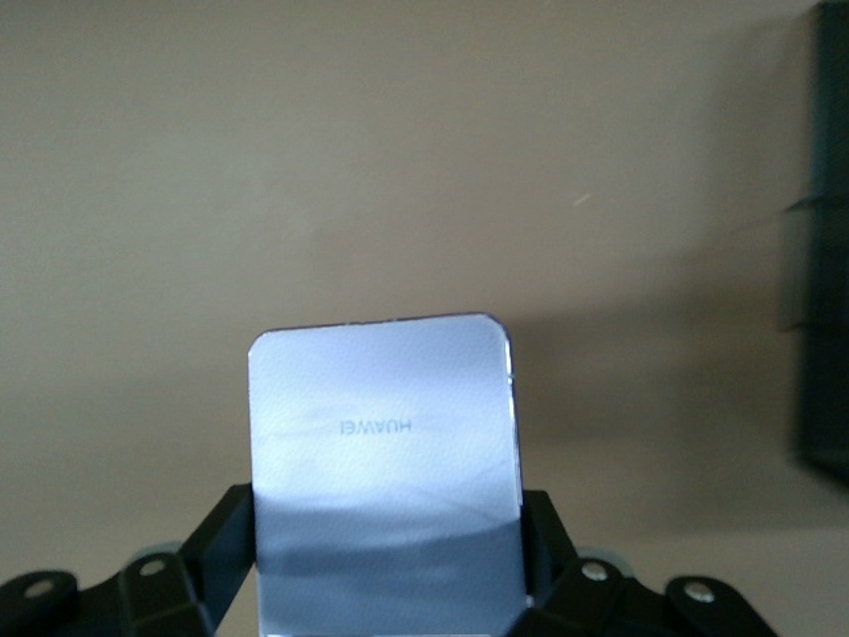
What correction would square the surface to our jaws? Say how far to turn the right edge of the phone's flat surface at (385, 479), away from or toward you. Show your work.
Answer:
Normal (right, down, forward): x=-0.11, y=-0.24, z=-0.97
Line between the fingertips: x=1.00, y=-0.01, z=0.00
Result: turn it away from me by 6°
